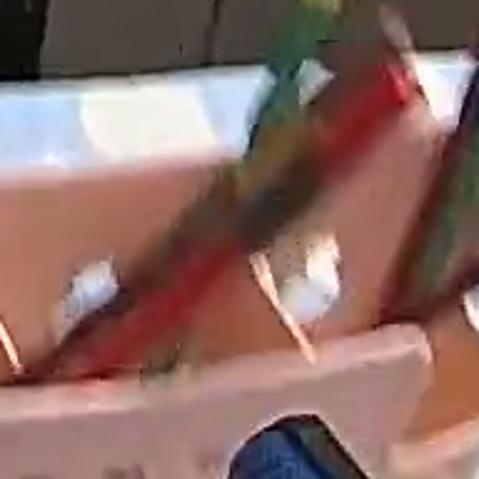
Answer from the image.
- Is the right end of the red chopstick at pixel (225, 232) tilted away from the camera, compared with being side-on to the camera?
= No
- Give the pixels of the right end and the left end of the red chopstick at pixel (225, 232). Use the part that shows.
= (405, 58) and (38, 398)
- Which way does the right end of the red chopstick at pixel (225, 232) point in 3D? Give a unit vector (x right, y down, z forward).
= (0.63, -0.56, -0.55)
